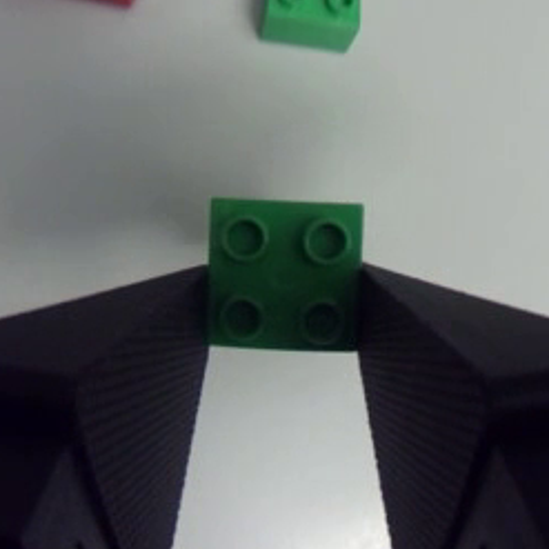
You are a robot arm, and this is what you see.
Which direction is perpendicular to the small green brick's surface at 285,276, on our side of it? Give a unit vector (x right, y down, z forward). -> x=-0.02, y=0.09, z=-1.00
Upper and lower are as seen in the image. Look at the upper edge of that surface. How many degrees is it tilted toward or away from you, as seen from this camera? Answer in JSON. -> {"direction": "toward", "degrees": 6}
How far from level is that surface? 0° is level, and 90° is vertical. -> 12°
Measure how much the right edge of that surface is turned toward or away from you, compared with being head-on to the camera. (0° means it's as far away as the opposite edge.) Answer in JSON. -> {"direction": "none", "degrees": 0}
